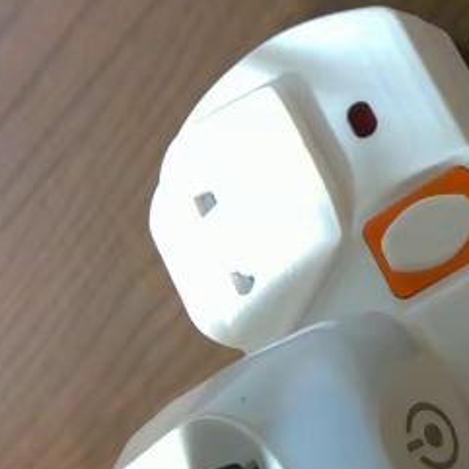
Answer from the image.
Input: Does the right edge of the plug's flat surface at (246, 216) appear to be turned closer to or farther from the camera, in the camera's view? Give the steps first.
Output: Normal (right, down, forward): (-0.77, 0.04, -0.64)
Result: Closer.
